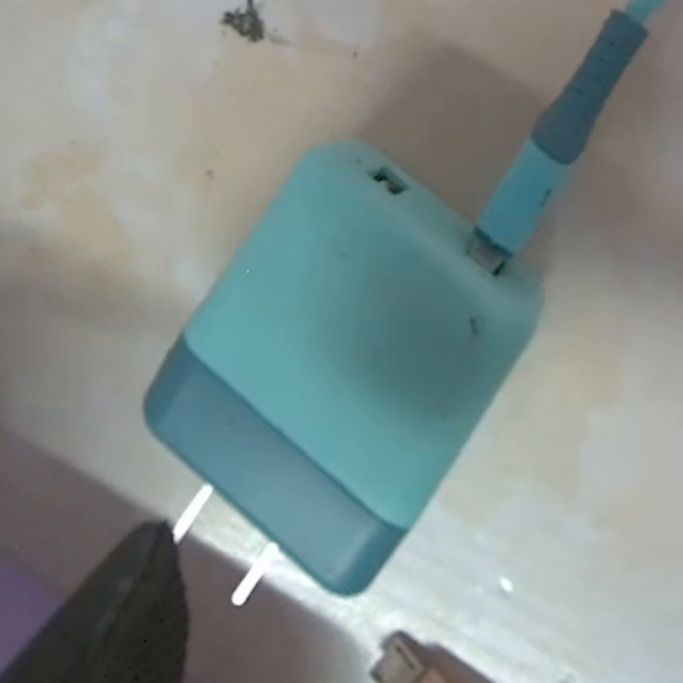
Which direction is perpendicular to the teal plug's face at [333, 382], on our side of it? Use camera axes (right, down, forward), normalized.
[-0.27, 0.22, -0.94]

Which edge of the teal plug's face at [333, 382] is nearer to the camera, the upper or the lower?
upper

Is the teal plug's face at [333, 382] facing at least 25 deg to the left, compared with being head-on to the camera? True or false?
false

